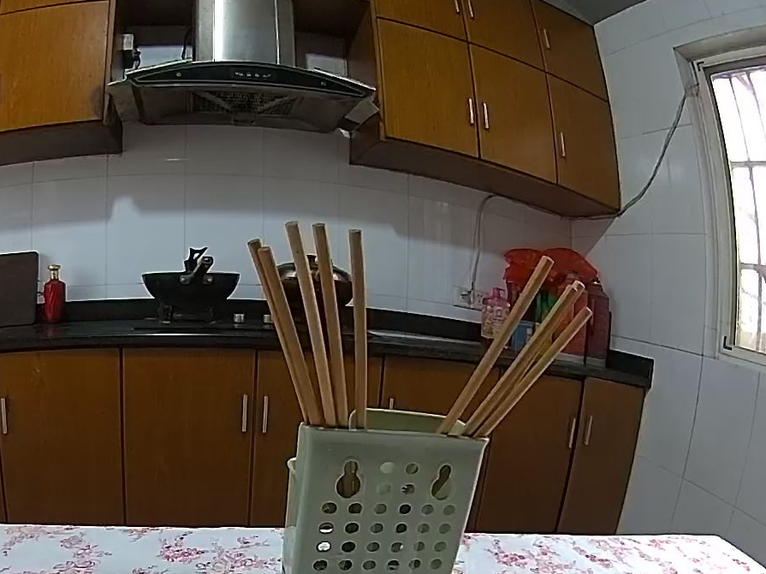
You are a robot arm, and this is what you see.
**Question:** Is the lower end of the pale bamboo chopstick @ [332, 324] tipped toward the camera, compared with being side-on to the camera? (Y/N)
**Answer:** N

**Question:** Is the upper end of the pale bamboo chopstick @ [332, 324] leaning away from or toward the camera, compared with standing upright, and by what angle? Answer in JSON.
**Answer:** {"direction": "toward", "degrees": 24}

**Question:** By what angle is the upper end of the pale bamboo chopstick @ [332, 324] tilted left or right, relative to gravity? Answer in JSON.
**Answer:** {"direction": "left", "degrees": 11}

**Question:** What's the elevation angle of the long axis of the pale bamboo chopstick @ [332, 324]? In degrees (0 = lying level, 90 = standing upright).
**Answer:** 64°

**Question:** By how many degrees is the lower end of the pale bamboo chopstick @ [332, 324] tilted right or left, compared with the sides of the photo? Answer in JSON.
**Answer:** {"direction": "right", "degrees": 7}

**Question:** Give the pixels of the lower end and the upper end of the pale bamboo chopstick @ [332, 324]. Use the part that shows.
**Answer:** [343, 426] and [318, 223]

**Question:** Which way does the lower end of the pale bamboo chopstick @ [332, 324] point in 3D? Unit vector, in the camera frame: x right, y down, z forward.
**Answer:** x=0.05, y=0.93, z=0.36

